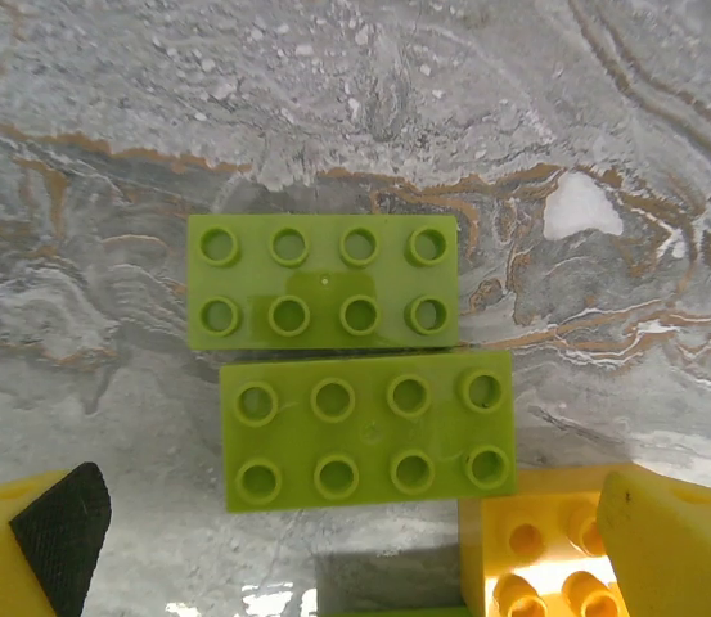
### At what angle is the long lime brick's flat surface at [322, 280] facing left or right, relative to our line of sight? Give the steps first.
Normal (right, down, forward): x=0.09, y=0.00, z=-1.00
Result: 2 deg right

